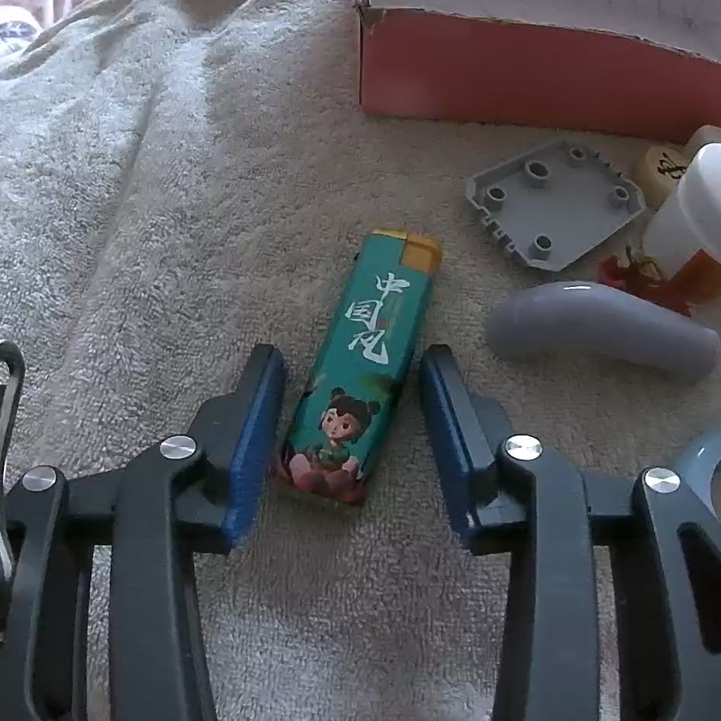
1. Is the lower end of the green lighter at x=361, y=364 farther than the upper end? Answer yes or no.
No
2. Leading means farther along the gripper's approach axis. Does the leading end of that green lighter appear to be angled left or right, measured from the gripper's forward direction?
Right
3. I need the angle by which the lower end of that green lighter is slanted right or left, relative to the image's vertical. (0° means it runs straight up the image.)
Left by 20°
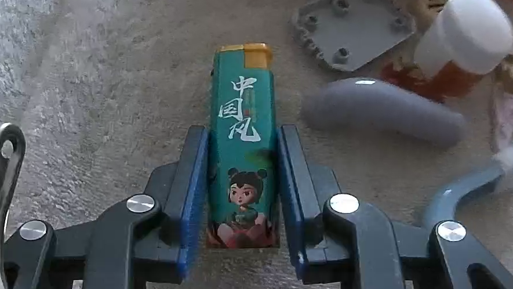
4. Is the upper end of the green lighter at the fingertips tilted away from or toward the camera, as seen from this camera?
Away from the camera
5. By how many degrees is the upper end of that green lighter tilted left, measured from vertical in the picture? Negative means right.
1
